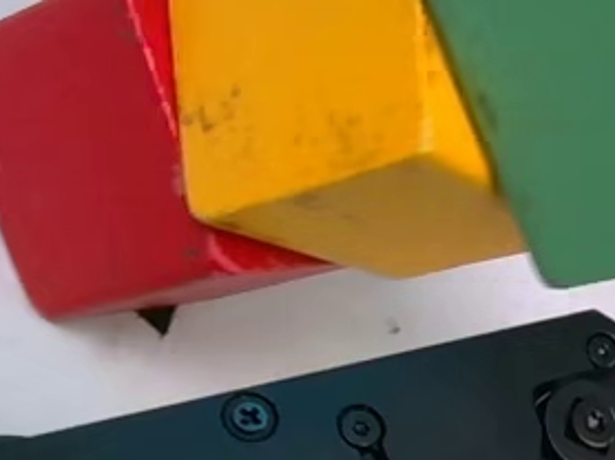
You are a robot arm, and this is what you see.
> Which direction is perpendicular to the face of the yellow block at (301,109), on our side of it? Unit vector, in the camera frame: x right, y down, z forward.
(-0.69, -0.11, -0.72)
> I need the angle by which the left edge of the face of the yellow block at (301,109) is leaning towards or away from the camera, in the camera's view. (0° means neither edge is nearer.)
away from the camera by 44°
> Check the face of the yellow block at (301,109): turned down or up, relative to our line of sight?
up
